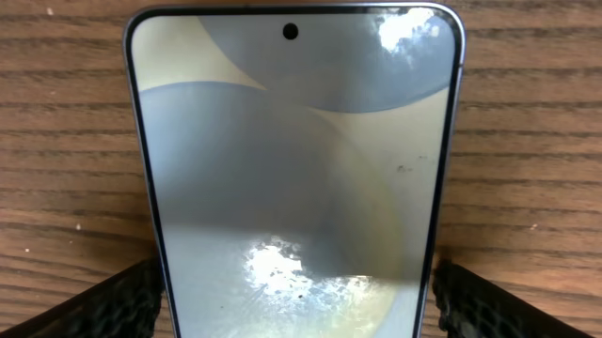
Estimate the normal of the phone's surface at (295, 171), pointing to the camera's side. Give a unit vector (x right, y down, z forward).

(-0.01, 0.34, -0.94)

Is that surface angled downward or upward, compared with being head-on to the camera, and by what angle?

20 degrees downward

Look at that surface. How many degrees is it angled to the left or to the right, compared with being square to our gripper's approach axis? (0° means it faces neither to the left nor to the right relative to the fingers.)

0 degrees

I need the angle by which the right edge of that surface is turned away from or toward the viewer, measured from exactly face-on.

2 degrees toward the viewer

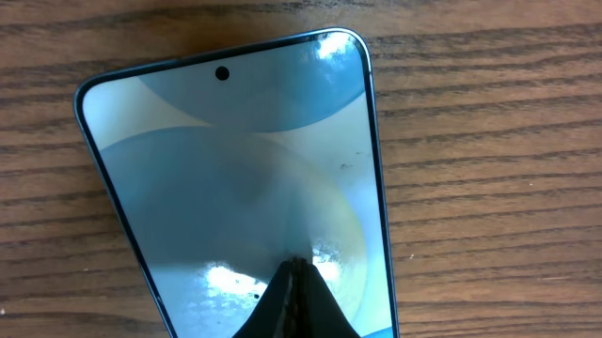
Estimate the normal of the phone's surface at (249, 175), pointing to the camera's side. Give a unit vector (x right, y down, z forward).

(0.11, 0.31, -0.94)

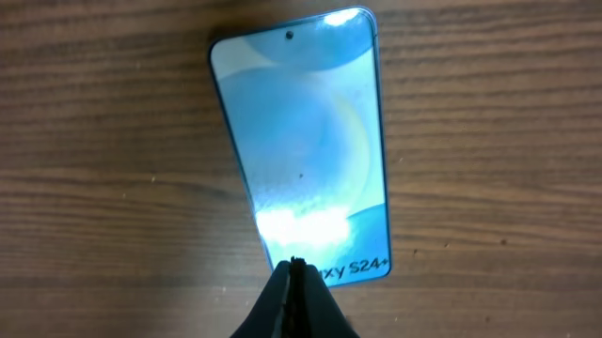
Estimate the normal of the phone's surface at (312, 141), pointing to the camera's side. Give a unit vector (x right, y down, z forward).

(0.07, 0.42, -0.90)

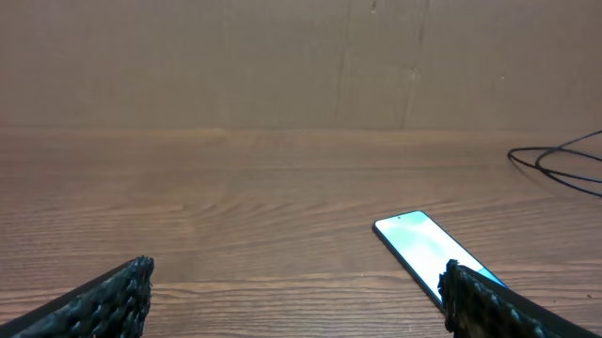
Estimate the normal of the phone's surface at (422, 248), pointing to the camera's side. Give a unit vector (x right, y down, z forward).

(0.03, -0.85, -0.52)

